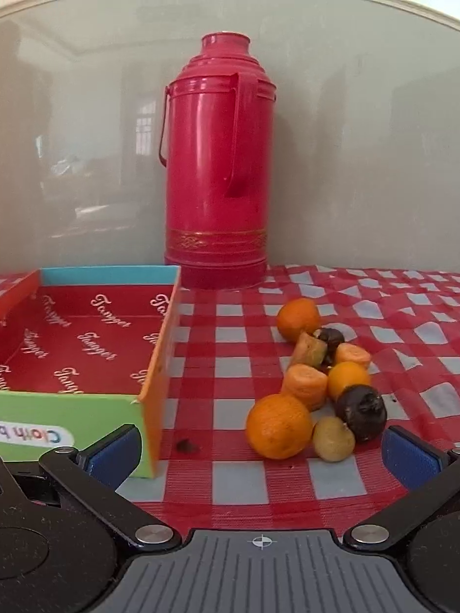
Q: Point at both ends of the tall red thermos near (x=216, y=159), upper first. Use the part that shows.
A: (x=223, y=32) and (x=213, y=289)
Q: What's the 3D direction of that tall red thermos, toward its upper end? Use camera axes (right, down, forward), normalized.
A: [0.02, -0.92, -0.40]
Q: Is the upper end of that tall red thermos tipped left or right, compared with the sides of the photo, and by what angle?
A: 2° right
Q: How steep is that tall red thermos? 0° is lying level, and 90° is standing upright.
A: 89°
